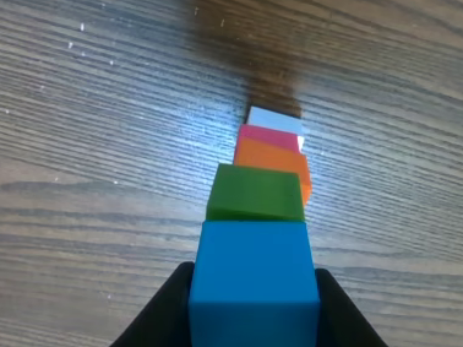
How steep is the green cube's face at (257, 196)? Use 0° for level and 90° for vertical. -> 82°
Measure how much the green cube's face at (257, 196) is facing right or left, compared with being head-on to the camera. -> right by 4°
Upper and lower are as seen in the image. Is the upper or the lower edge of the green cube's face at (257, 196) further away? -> upper
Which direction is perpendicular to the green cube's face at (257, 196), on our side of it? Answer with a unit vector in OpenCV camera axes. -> x=0.01, y=-0.83, z=-0.56
